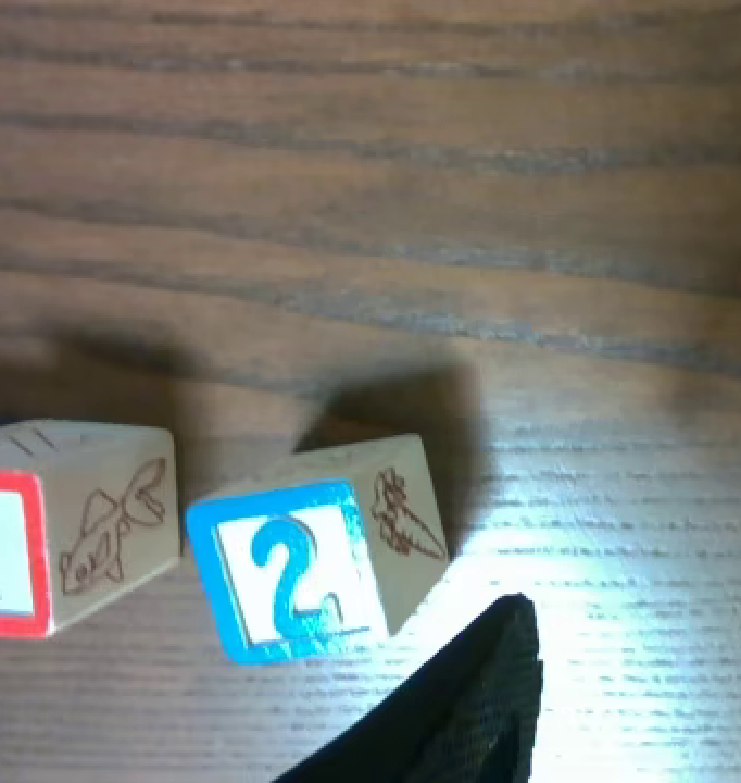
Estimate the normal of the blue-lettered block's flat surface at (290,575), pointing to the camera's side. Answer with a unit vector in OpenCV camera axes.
[-0.39, 0.18, -0.90]
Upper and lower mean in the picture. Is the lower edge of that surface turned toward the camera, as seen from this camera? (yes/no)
No.
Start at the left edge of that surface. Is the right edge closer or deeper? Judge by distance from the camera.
Closer.
